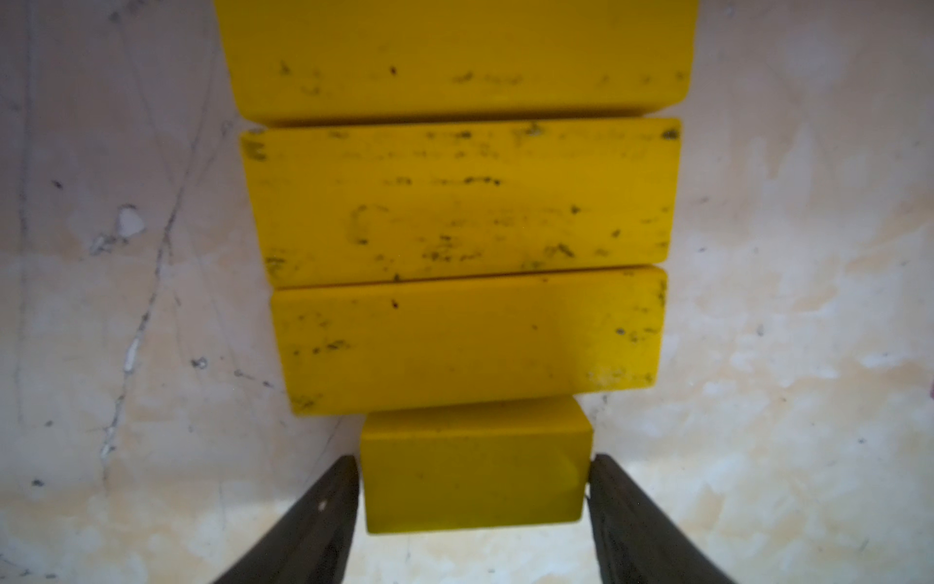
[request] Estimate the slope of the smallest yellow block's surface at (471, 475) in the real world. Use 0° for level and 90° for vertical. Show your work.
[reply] Normal (right, down, forward): (0.06, 0.25, -0.97)
Up: (0.07, 0.28, -0.96)
Result: 2 degrees
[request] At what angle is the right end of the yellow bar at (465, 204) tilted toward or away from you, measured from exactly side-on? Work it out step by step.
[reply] Ends: right (674, 198); left (252, 210)
Axis, left to right (right, down, forward): (1.00, -0.05, 0.06)
Result: 5 degrees away
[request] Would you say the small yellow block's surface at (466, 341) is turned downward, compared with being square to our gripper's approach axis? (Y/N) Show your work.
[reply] Normal (right, down, forward): (0.08, 0.27, -0.96)
Fingers: (0.01, -0.46, 0.89)
Result: N
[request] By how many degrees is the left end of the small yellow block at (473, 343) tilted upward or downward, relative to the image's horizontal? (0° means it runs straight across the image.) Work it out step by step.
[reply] Ends: left (271, 366); right (673, 321)
Result: 6 degrees down
